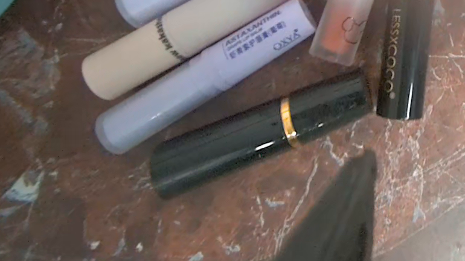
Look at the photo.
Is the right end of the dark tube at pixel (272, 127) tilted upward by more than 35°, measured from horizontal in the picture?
nope

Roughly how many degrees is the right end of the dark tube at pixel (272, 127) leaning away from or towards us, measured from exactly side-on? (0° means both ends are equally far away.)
19° towards

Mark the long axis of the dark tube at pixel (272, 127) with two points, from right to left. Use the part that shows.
(367, 86) and (151, 180)

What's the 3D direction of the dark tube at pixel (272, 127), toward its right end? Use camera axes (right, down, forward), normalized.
x=0.88, y=-0.30, z=-0.37

